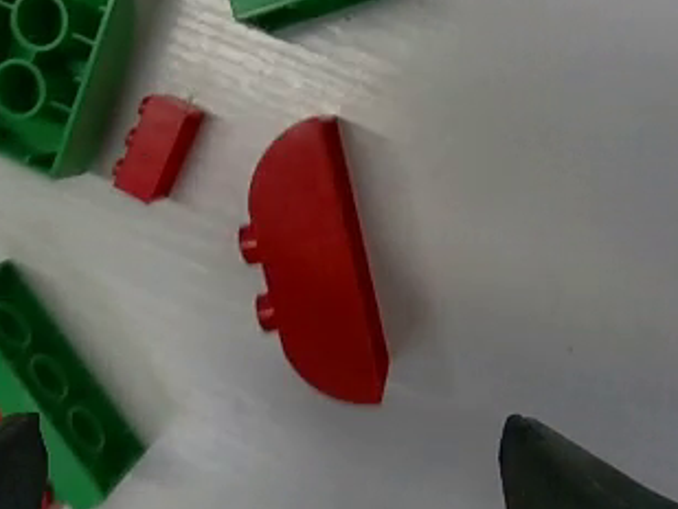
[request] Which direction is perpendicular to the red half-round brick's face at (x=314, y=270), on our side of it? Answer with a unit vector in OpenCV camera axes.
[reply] x=-0.12, y=0.17, z=-0.98
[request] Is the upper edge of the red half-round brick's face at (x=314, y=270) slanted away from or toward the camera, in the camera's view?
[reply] Toward the camera
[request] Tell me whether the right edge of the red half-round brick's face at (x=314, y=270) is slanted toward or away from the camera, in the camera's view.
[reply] Toward the camera
